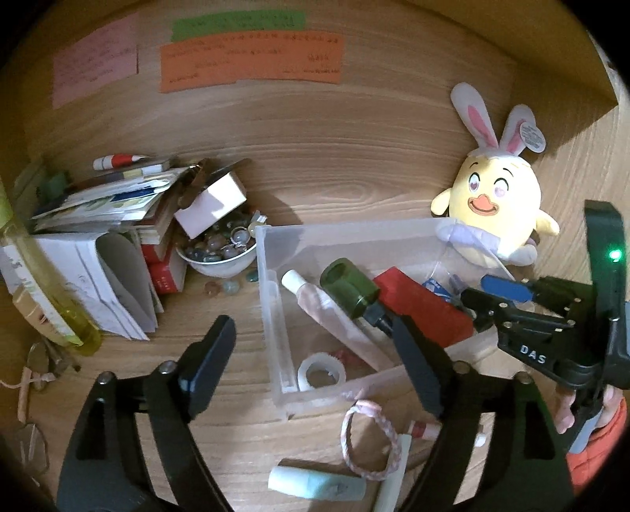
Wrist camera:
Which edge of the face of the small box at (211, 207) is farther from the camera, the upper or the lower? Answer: the lower edge
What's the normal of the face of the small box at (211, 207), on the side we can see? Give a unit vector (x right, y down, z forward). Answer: [0.29, 0.42, -0.86]
